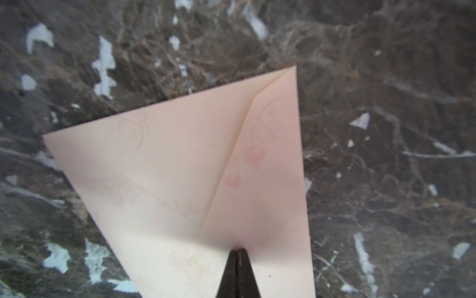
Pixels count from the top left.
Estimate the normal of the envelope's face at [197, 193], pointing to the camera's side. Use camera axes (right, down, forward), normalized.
[-0.03, 0.36, -0.93]
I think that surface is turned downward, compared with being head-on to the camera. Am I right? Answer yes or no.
yes
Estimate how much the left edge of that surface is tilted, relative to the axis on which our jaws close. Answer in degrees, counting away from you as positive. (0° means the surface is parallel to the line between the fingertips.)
3
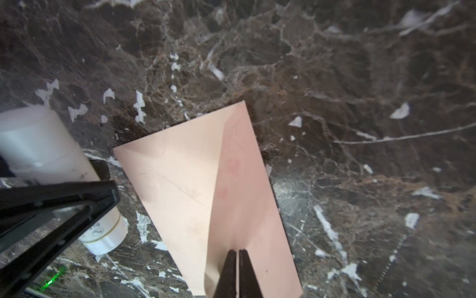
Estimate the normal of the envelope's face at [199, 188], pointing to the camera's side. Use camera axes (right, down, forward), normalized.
[-0.21, 0.36, -0.91]
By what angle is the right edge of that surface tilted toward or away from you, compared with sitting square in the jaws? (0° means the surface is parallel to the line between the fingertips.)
13 degrees toward me
